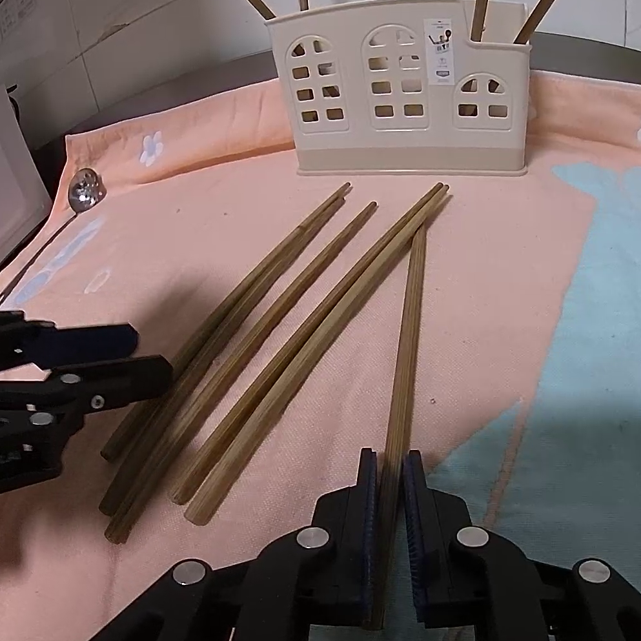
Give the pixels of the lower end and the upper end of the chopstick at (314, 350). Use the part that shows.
(190, 521) and (447, 187)
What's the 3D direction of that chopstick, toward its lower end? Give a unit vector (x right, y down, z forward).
x=-0.53, y=0.65, z=-0.54
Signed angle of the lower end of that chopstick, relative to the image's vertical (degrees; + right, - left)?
-38
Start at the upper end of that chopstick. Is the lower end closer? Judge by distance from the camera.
yep
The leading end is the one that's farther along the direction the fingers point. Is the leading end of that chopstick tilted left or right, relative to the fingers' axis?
right
